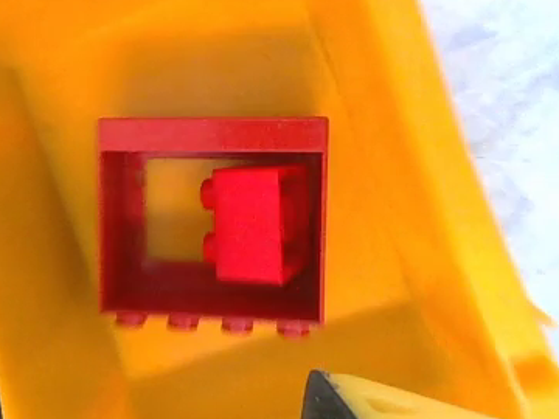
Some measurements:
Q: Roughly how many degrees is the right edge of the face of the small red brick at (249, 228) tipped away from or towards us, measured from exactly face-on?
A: 14° towards us.
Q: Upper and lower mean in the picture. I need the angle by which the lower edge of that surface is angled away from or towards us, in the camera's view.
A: 9° away from us.
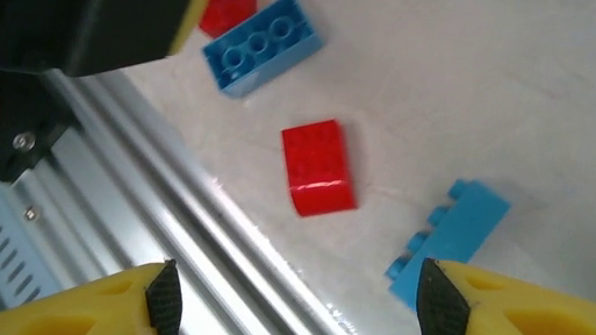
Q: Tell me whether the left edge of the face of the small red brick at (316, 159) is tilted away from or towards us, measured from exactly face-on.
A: Away from us.
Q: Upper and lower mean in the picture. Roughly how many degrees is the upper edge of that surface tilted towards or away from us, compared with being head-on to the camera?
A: 7° away from us.
